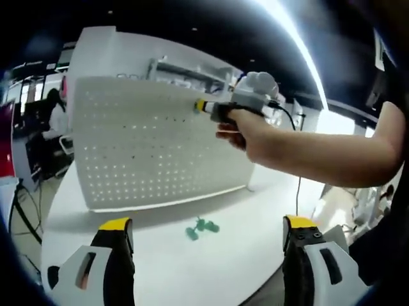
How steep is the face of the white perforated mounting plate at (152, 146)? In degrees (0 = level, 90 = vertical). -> 90 deg
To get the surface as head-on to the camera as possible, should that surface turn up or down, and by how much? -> turn it 19 deg up
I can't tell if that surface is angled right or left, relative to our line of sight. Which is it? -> right
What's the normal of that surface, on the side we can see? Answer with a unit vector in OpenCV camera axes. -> x=0.54, y=0.36, z=-0.76
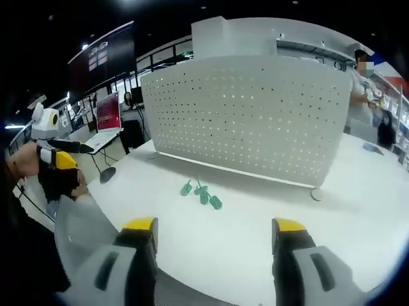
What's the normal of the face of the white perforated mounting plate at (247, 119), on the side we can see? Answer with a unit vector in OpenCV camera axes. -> x=-0.48, y=0.49, z=-0.73
